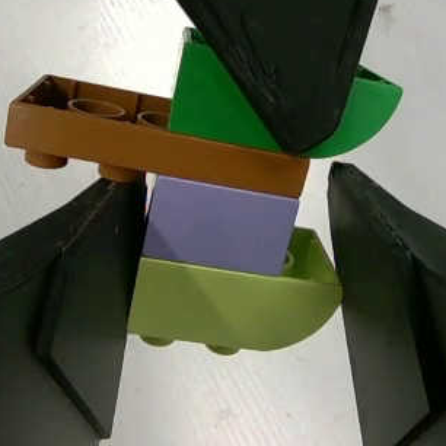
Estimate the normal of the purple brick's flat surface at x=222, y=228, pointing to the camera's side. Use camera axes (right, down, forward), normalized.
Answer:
[0.08, 0.40, -0.91]
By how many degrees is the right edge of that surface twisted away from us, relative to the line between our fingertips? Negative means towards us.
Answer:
7
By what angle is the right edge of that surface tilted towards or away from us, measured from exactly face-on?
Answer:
Away from us by 5°.
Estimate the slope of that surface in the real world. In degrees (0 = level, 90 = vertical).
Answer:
30°.
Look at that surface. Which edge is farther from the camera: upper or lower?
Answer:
The lower edge.
